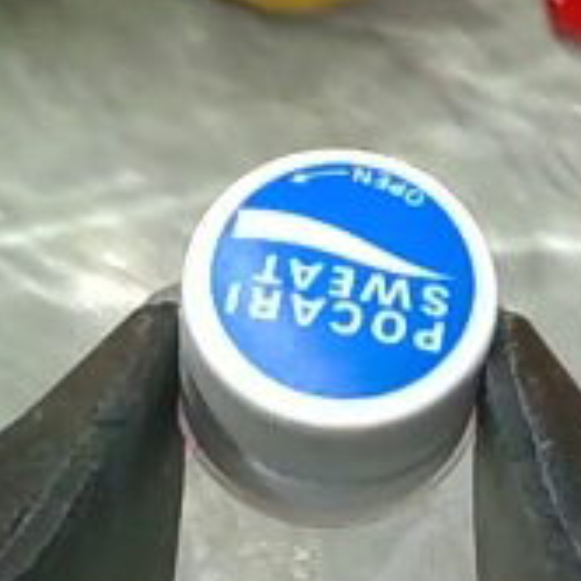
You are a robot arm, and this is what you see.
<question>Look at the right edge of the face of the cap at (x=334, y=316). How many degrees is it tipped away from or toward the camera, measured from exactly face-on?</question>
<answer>Away from the camera by 7°</answer>
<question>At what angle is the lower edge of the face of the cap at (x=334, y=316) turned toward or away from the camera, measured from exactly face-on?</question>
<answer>Toward the camera by 26°</answer>
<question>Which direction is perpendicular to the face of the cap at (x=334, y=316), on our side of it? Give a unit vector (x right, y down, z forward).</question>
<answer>[0.08, -0.46, -0.89]</answer>
